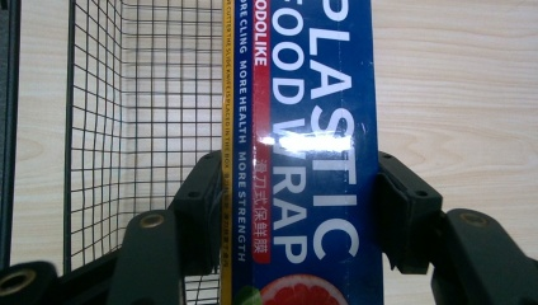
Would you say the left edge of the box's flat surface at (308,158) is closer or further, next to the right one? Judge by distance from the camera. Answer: closer
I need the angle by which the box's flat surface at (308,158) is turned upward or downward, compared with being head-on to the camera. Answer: up by 8°
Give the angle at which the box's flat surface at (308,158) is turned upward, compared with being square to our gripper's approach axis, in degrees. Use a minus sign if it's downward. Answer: 27
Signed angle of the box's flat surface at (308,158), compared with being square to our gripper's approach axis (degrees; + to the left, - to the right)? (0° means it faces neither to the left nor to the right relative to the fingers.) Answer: -10
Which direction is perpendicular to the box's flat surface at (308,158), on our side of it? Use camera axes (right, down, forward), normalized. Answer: x=0.16, y=-0.16, z=-0.97
